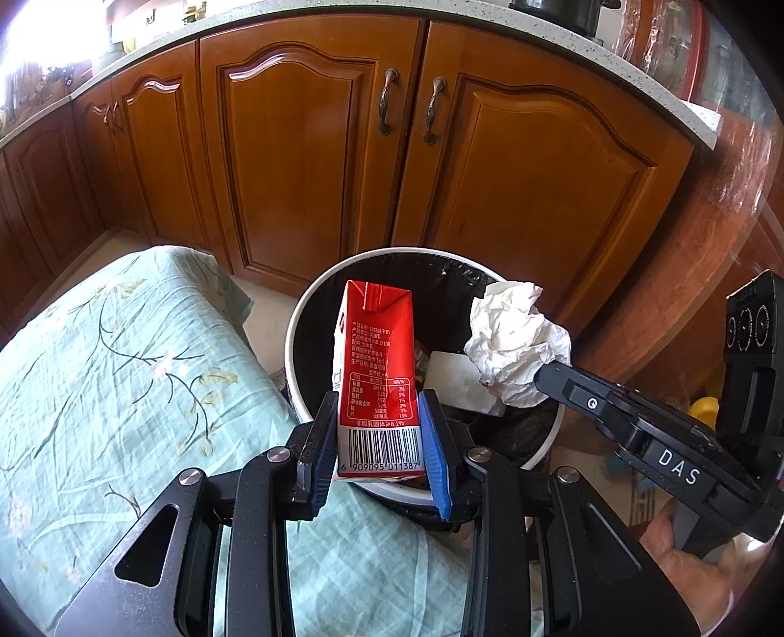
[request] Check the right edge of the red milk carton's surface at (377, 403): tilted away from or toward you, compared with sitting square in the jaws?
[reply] Away
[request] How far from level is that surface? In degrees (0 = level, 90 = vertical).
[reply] 10 degrees
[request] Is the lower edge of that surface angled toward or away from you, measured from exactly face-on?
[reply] Toward
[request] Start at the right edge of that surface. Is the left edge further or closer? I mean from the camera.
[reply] Closer
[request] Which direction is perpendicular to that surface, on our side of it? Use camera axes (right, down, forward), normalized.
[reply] x=0.28, y=-0.53, z=-0.80
